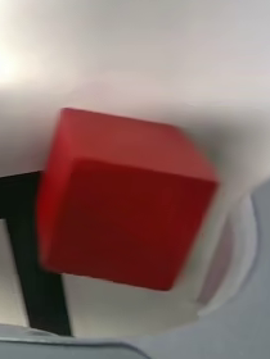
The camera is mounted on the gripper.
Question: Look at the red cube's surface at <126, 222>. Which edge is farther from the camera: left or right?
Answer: Right.

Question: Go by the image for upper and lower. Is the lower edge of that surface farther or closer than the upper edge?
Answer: Farther.

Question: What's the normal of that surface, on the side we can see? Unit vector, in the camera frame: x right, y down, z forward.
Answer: [0.18, 0.45, -0.88]

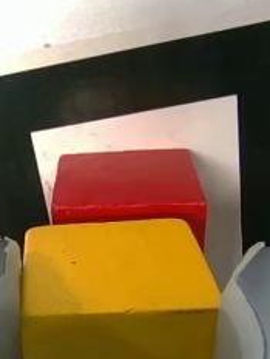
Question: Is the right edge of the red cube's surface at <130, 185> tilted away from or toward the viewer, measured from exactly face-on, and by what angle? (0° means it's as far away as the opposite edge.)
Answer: Toward by 2°.

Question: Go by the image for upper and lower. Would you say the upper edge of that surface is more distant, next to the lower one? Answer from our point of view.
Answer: Yes.

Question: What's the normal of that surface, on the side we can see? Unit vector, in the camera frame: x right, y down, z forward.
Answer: [-0.01, -0.93, -0.37]

